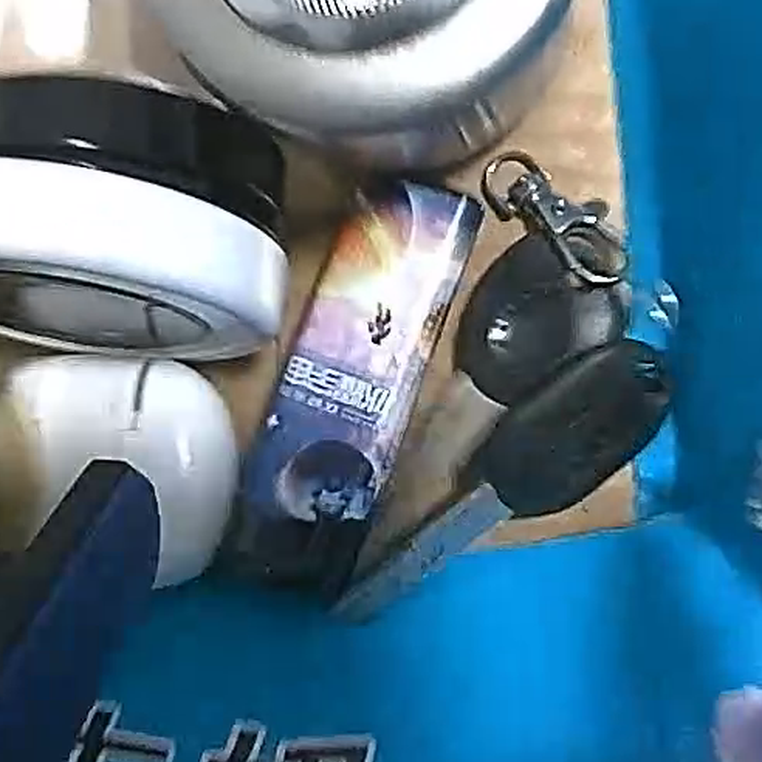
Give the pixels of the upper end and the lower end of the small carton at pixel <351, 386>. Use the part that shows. <430, 182> and <275, 590>
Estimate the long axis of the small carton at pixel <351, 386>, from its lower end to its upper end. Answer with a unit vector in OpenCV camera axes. x=0.36, y=-0.93, z=-0.13
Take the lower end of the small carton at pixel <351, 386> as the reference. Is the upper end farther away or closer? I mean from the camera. closer
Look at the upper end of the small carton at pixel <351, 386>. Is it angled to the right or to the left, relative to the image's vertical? right
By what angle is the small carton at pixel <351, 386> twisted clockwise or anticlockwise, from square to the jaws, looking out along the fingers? clockwise by 22 degrees
